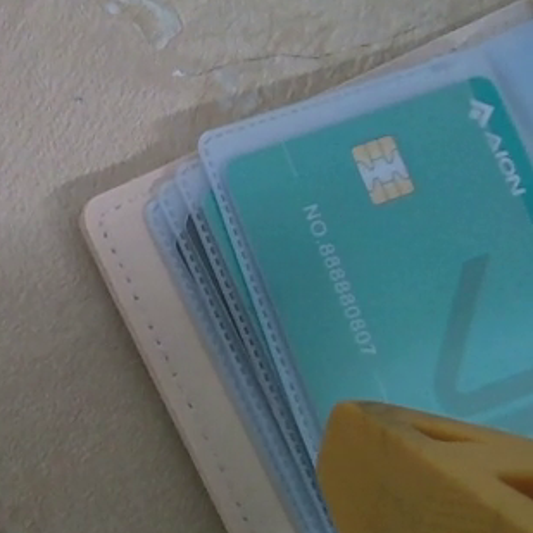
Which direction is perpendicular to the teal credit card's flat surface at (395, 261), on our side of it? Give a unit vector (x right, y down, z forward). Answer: (0.40, -0.07, -0.91)
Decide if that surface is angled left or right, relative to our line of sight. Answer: Right.
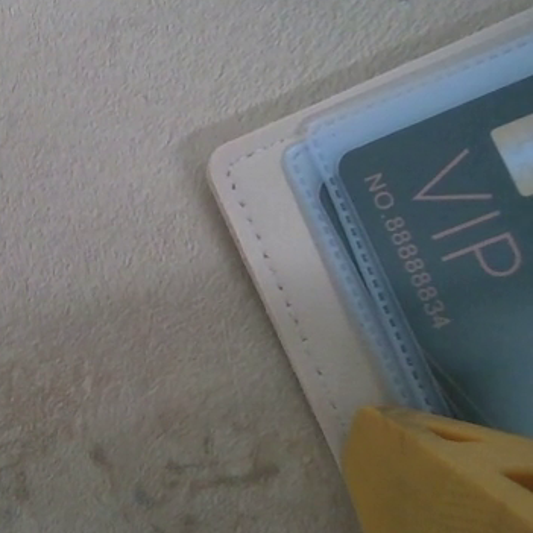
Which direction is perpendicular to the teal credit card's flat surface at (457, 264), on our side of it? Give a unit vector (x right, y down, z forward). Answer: (0.09, 0.12, -0.99)
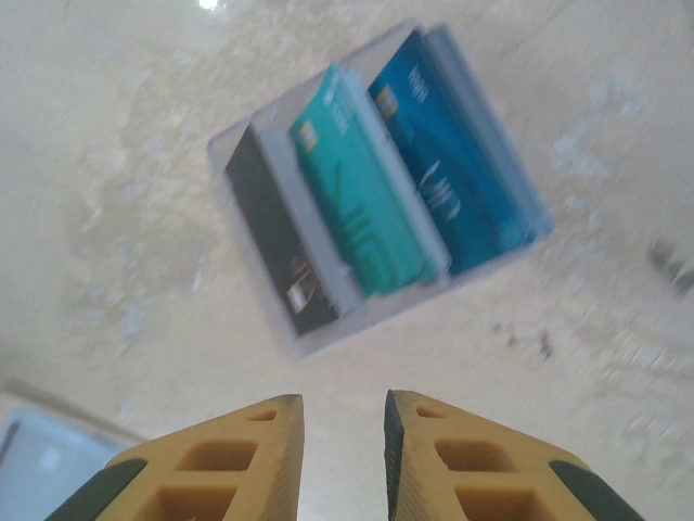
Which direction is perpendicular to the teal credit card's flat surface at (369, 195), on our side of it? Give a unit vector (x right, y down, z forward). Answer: (-0.71, 0.25, -0.66)
